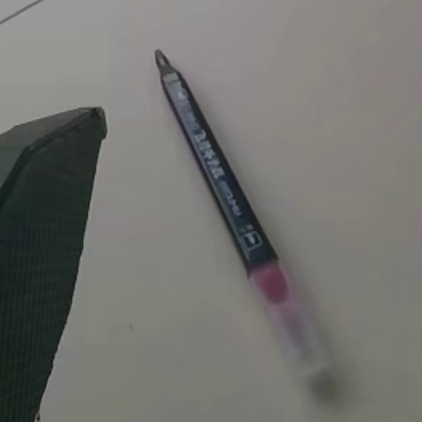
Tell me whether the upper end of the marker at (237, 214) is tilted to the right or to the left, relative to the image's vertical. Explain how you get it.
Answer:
Ends: upper (159, 50); lower (324, 392)
Result: To the left
